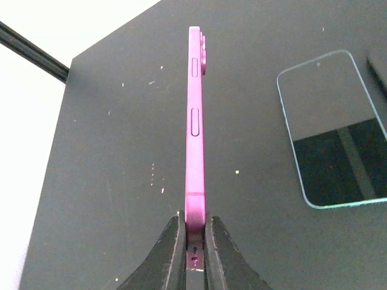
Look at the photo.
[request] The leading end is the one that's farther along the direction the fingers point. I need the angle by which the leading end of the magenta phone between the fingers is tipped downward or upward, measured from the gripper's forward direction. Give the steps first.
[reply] Ends: upper column 195, row 26; lower column 195, row 270
Axis, lower to upper (right, down, forward): [0.00, -0.84, 0.55]
Fingers: [0.02, -0.43, 0.90]
Result: Upward by 32°
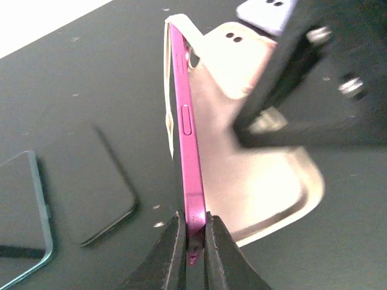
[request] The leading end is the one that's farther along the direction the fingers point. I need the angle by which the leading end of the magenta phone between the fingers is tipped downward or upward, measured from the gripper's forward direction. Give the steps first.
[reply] Ends: upper column 176, row 23; lower column 200, row 263
Axis, lower to upper (right, down, forward): [-0.10, -0.86, 0.51]
Fingers: [0.02, -0.43, 0.90]
Result: Upward by 34°
